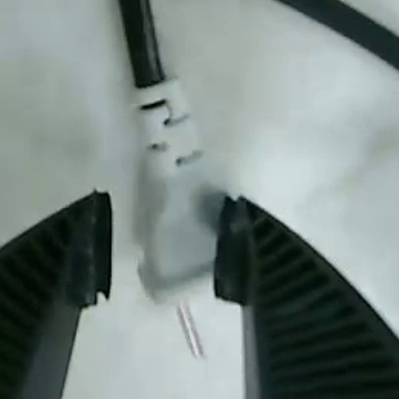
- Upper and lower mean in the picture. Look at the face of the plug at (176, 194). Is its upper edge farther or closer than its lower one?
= closer
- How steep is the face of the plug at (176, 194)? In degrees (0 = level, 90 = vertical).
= 3 degrees
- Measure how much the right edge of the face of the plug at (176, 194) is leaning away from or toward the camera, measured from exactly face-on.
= away from the camera by 3 degrees
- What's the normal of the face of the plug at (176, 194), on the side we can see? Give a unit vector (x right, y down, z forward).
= [0.08, 0.46, -0.88]
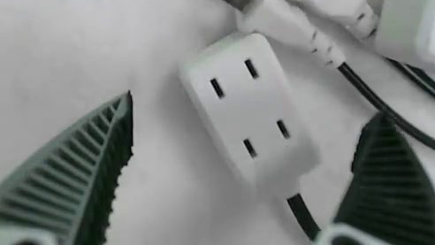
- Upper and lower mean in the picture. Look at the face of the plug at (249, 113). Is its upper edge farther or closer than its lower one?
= closer
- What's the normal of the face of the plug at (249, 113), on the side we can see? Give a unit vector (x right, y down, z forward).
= [0.17, 0.30, -0.94]
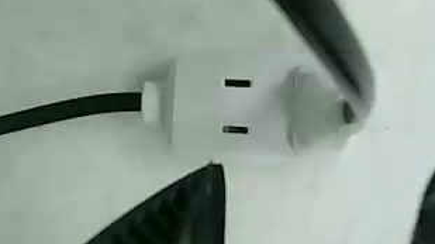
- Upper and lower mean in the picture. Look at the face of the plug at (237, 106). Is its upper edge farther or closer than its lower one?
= farther
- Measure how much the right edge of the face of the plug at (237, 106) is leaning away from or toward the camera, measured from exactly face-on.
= toward the camera by 10 degrees
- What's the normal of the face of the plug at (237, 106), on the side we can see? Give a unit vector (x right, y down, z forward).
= [-0.19, -0.20, -0.96]
